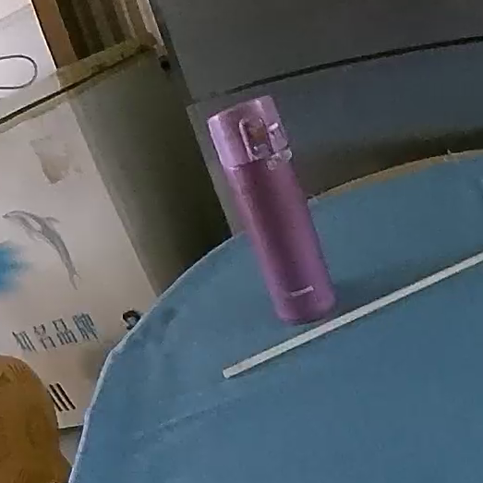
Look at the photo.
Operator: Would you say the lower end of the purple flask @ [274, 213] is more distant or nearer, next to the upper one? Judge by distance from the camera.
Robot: more distant
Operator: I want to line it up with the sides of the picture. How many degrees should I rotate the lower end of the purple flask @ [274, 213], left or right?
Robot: turn it left by 20°
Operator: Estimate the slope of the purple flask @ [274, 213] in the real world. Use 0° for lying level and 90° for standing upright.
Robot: 88°
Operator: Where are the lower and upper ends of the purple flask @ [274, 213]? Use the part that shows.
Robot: [313, 322] and [236, 104]
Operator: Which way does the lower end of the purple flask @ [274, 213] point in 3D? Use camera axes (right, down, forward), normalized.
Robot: x=0.34, y=0.83, z=0.44
